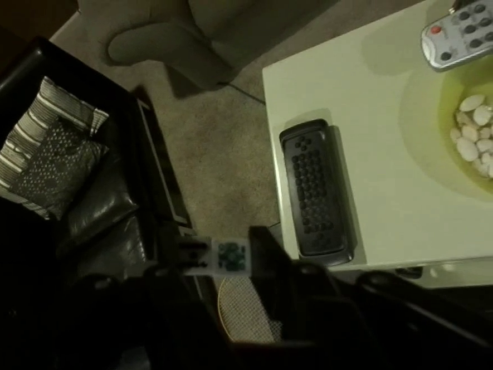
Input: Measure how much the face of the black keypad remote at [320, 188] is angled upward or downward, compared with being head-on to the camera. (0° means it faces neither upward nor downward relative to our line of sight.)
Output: upward by 11 degrees
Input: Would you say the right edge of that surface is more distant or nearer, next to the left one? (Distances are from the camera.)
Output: nearer
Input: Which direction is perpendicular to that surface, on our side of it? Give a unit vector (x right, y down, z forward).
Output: x=-0.43, y=-0.18, z=-0.89
